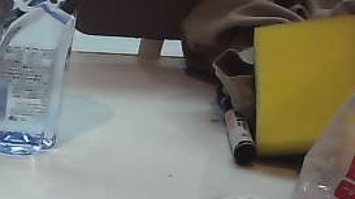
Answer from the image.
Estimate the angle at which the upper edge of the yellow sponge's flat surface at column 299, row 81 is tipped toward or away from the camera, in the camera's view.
Away from the camera by 31°.
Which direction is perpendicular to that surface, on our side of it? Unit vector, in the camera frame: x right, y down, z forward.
(-0.02, -0.49, -0.87)
